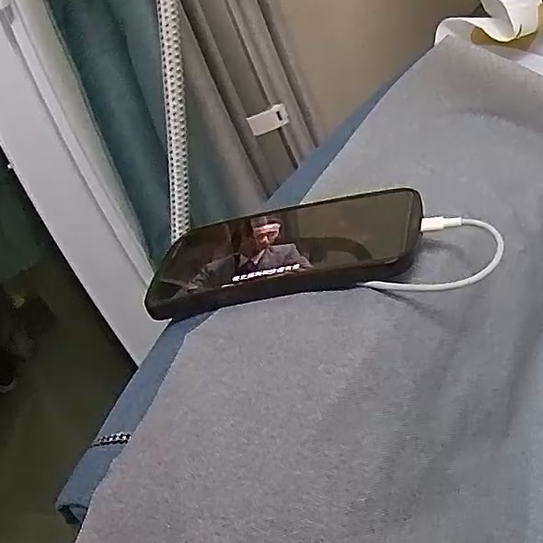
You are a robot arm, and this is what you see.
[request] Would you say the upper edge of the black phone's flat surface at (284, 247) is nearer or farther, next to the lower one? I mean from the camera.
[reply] Farther.
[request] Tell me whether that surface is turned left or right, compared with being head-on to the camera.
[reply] Left.
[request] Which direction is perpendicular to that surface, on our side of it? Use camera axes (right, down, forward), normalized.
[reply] x=-0.32, y=-0.78, z=-0.53
